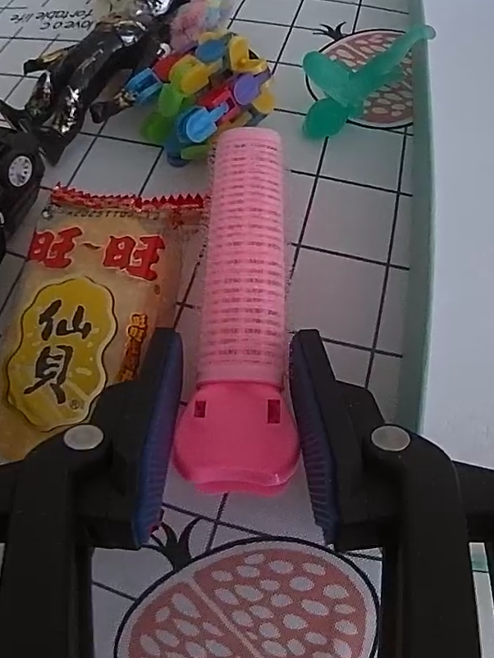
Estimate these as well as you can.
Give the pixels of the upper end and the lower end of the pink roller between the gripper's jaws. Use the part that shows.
(249, 127) and (236, 494)
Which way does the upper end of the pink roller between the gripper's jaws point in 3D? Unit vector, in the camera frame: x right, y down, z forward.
(0.03, -0.92, 0.39)
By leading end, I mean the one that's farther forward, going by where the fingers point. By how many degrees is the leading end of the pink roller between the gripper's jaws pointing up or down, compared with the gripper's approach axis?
Up by 39 degrees
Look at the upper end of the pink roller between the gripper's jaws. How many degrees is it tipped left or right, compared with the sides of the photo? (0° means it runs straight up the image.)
Right by 2 degrees
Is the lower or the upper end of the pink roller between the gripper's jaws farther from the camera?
Upper
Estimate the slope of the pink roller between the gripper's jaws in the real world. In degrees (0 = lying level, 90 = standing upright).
2 degrees
